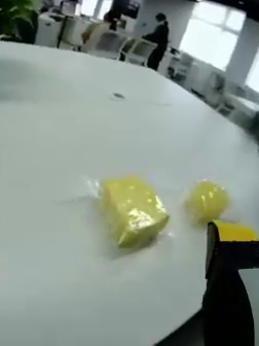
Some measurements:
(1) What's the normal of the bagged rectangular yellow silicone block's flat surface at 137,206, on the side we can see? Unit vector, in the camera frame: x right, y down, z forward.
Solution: (0.38, -0.70, -0.60)
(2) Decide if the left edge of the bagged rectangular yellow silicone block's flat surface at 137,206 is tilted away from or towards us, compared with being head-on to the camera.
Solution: Towards us
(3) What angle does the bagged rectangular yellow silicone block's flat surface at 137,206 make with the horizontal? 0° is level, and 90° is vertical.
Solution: 1 degree
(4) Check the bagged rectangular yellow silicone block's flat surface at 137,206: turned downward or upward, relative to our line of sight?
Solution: Upward
